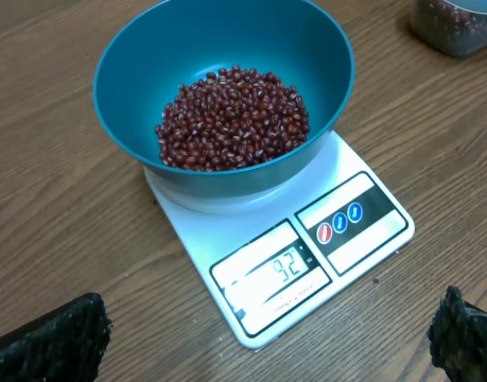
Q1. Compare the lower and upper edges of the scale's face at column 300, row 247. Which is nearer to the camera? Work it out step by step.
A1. Normal (right, down, forward): x=-0.07, y=-0.40, z=-0.91
Result: lower

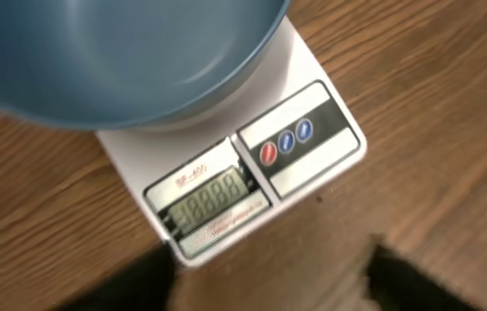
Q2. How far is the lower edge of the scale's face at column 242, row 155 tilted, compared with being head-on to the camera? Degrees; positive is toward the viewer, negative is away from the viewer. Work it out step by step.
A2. Normal (right, down, forward): x=-0.06, y=0.00, z=-1.00
Result: 0

